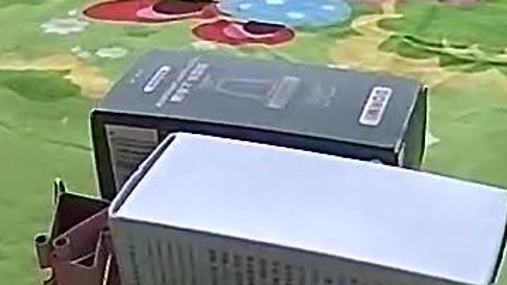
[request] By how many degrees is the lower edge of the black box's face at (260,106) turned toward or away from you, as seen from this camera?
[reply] 58° toward me.
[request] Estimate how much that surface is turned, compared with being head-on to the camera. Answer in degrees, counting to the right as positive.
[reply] -5
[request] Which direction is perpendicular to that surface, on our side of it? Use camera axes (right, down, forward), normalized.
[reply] [-0.05, -0.83, -0.56]
